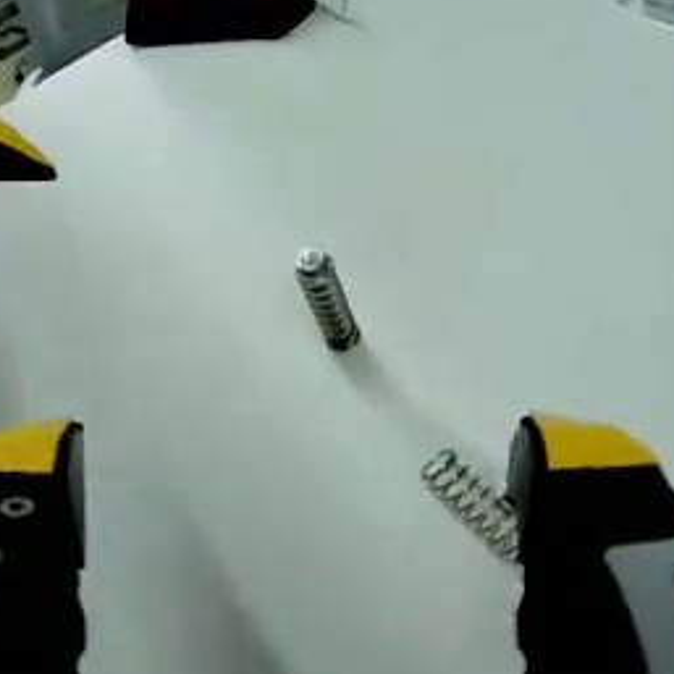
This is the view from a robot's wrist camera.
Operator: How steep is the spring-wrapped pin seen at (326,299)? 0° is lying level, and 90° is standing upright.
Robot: 89 degrees.
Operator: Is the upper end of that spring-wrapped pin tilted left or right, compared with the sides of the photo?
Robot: Left.
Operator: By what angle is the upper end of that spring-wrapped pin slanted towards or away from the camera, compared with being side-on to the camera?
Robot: 50 degrees towards.
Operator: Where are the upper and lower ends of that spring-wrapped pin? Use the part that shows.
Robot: (305,249) and (348,350)
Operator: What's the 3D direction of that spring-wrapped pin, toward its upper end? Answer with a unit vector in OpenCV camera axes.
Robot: x=-0.24, y=-0.55, z=-0.80
